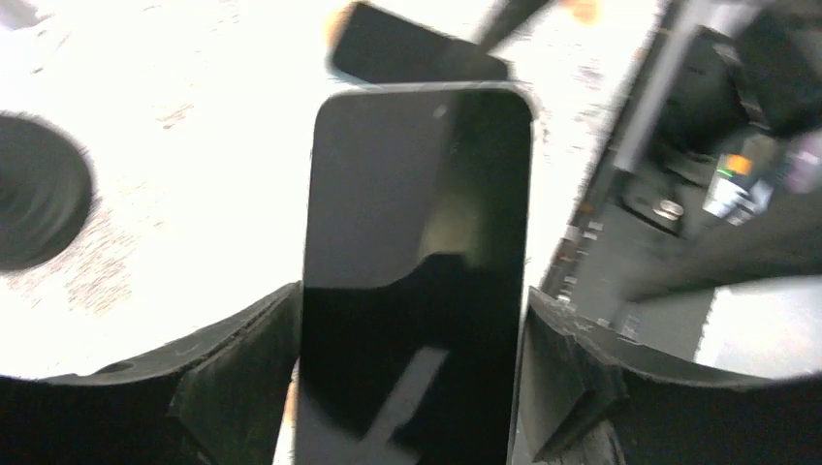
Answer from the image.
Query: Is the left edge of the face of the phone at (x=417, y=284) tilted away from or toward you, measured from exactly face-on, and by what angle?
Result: Away by 16 degrees.
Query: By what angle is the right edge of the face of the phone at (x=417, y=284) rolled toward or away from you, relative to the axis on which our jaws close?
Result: Toward by 17 degrees.
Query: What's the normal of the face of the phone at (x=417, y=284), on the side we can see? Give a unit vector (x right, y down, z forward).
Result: x=-0.29, y=-0.05, z=-0.95
